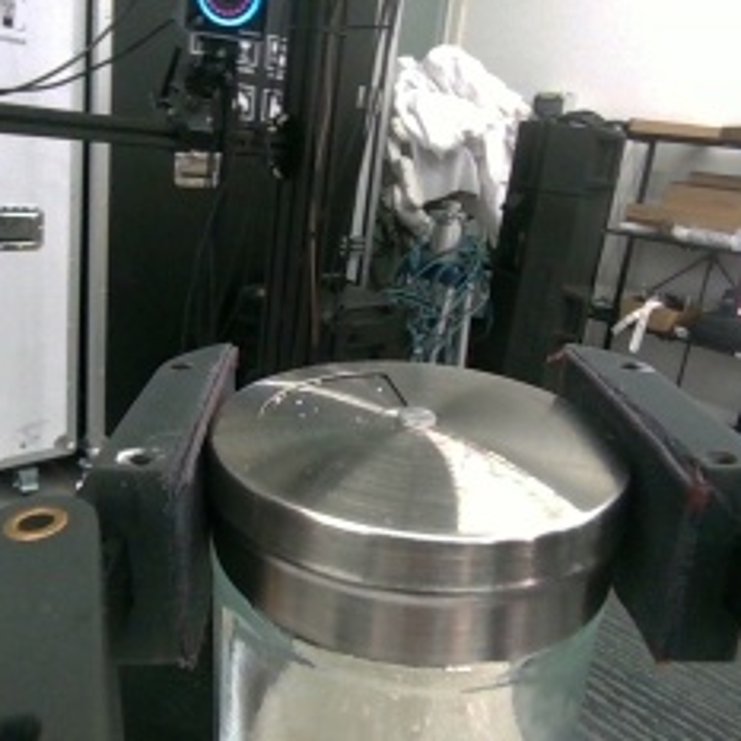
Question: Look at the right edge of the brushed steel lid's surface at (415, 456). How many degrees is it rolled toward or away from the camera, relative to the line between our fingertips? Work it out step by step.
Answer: Normal (right, down, forward): [0.07, -0.93, -0.37]
Line between the fingertips: [1.00, 0.00, 0.06]
Result: away by 3°

